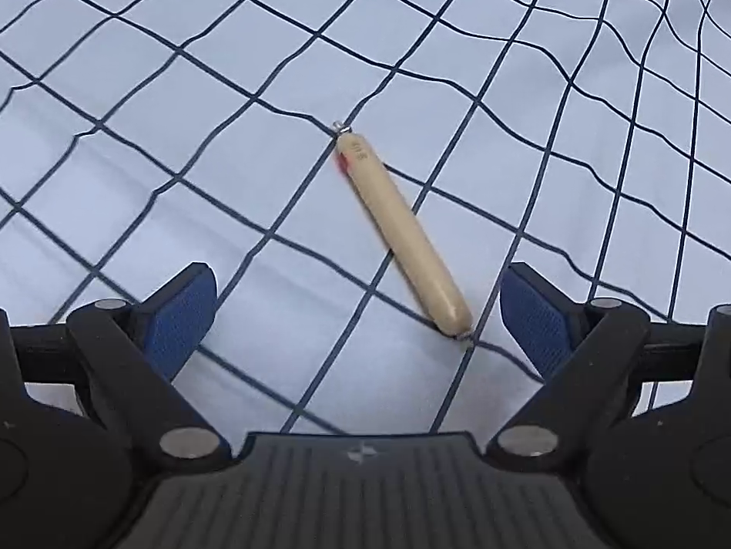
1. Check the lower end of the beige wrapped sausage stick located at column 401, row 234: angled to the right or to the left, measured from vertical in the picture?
right
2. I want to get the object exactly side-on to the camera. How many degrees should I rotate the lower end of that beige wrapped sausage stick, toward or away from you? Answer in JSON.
{"turn": "away", "degrees": 17}
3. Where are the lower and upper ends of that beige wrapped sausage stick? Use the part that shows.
column 463, row 340 and column 340, row 127
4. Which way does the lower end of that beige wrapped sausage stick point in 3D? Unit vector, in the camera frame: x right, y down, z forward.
[0.46, 0.85, -0.26]
